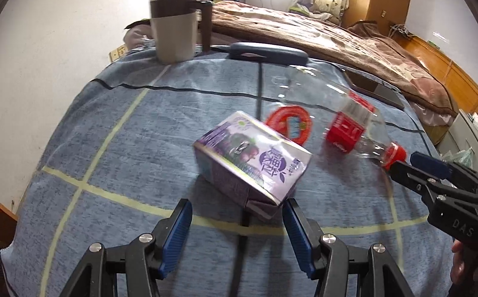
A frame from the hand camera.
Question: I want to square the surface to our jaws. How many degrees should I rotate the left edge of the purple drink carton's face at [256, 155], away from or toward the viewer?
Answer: turn it away from the viewer by 2 degrees

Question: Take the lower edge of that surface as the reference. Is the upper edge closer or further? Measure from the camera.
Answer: further

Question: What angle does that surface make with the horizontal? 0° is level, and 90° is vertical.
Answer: 2 degrees

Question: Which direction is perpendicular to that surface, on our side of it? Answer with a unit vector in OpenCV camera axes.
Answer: (0.07, -0.62, -0.79)

